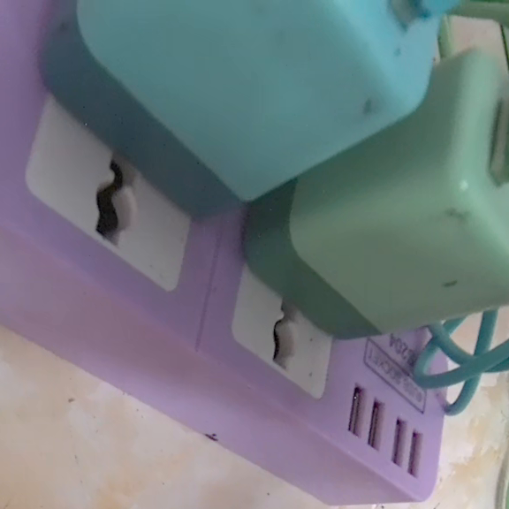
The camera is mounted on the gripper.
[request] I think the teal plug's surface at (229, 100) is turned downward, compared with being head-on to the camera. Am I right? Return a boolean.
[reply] true
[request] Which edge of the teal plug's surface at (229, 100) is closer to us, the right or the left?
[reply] the right edge
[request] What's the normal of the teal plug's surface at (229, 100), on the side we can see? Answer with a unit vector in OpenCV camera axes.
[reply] (-0.19, 0.82, -0.53)
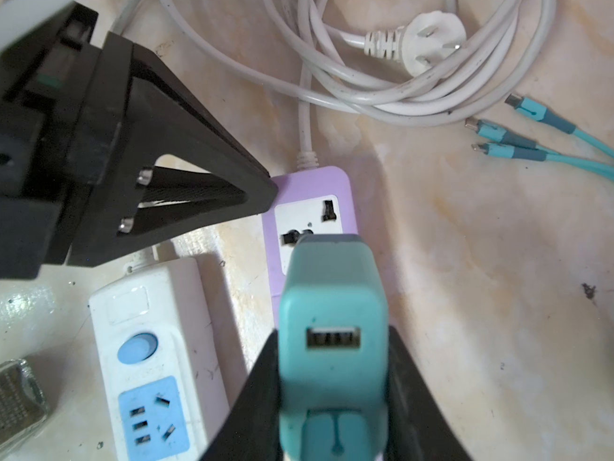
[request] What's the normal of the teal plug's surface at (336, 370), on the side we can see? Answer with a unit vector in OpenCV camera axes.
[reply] (-0.07, 0.20, -0.98)
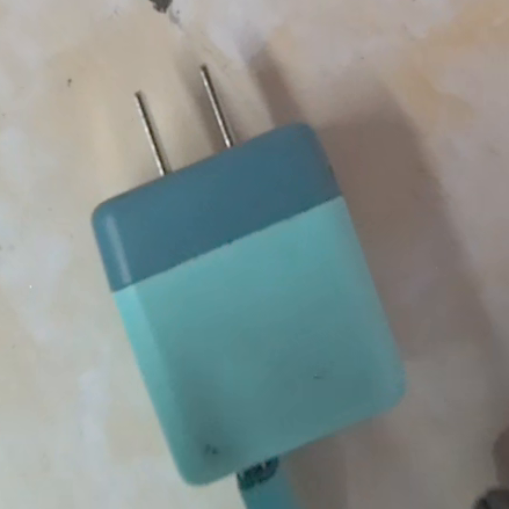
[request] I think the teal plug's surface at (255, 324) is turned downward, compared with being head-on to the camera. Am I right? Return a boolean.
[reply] true
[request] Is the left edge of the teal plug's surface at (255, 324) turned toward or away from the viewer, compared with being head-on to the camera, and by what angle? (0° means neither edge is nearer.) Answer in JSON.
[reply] {"direction": "none", "degrees": 0}
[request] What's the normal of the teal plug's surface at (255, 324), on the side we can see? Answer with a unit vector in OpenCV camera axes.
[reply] (0.01, 0.08, -1.00)
